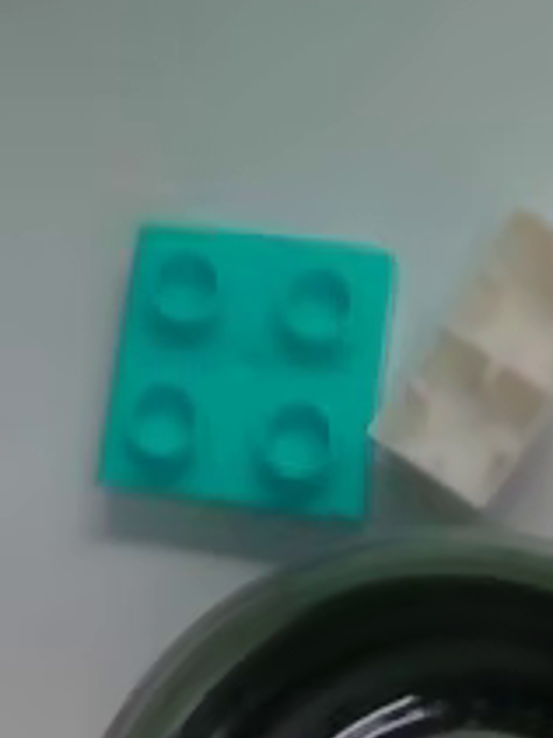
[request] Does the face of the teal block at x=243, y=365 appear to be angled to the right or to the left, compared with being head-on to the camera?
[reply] left
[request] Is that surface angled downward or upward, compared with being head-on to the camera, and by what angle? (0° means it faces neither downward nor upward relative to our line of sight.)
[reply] 9° up
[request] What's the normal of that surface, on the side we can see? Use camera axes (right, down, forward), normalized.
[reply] x=-0.13, y=-0.16, z=-0.98
